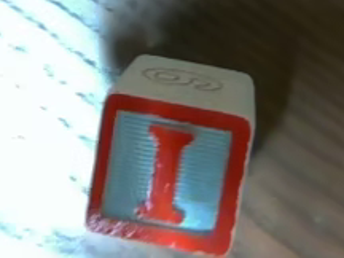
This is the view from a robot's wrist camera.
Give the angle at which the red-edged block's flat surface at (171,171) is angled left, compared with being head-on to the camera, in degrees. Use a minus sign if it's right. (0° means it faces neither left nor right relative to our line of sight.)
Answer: 7
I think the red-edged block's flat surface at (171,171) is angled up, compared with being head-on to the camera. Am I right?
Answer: no
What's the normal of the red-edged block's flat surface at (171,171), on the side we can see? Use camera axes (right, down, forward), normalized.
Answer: (-0.12, 0.36, -0.92)
